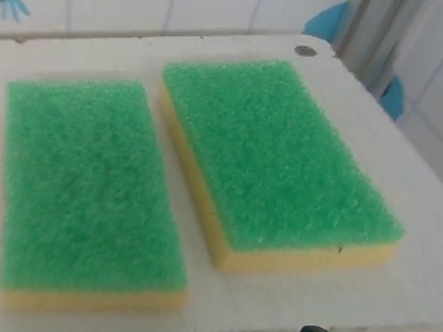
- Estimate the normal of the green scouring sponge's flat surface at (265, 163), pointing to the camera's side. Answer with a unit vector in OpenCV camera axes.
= x=0.24, y=-0.68, z=-0.69
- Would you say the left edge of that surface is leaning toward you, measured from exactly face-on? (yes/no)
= Yes.
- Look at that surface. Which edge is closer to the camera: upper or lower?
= The lower edge.
